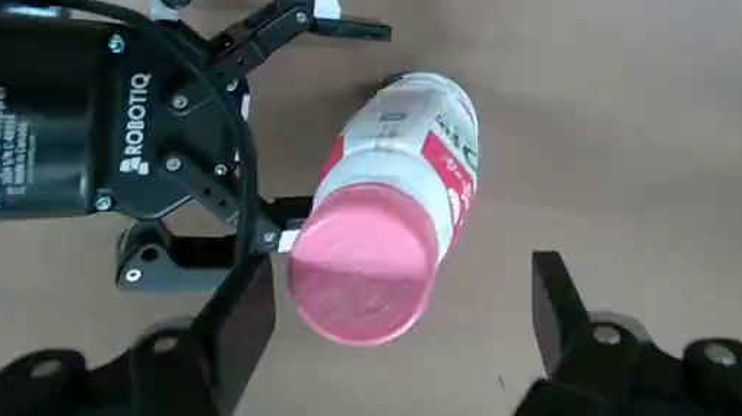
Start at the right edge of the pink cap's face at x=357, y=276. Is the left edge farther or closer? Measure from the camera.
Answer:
farther
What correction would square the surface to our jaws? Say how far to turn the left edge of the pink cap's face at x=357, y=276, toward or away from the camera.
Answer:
0°
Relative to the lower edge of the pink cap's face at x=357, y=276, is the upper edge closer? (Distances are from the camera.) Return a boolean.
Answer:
true
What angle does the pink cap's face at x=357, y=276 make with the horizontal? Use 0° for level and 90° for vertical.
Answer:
7°
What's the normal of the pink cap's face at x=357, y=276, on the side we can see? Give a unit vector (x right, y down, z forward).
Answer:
(-0.12, 0.22, -0.97)
